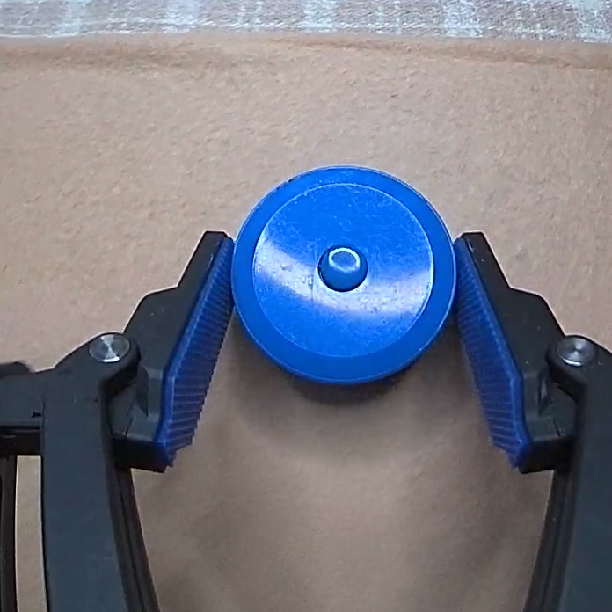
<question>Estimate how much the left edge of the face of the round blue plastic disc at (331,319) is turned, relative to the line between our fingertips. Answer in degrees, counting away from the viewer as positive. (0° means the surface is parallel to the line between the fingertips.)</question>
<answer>3</answer>
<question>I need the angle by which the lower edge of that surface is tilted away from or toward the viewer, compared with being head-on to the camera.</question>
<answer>toward by 6°</answer>
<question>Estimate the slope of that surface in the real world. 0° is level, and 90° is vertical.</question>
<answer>4°</answer>
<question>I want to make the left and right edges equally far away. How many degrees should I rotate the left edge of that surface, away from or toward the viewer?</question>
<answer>turn it toward the viewer by 4°</answer>
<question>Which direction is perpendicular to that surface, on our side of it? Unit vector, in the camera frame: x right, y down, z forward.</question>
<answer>(-0.11, -0.12, -0.99)</answer>
